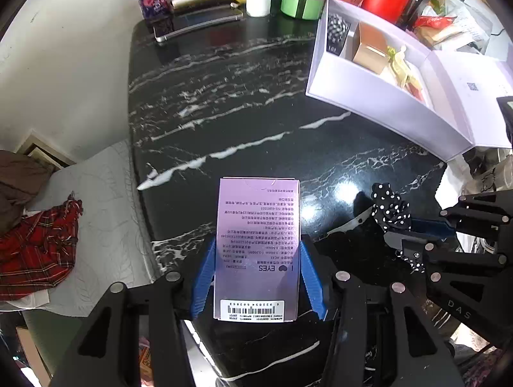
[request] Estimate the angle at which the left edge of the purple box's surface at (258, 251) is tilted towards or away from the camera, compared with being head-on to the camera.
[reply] Towards by 1 degree.
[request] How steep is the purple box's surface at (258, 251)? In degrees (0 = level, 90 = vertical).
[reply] 3 degrees.
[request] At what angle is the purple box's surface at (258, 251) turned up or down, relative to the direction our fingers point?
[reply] Up by 32 degrees.
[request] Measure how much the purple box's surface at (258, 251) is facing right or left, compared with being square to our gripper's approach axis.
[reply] Left by 1 degree.
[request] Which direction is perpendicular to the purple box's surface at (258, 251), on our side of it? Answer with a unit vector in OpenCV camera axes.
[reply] x=0.00, y=-0.26, z=-0.97
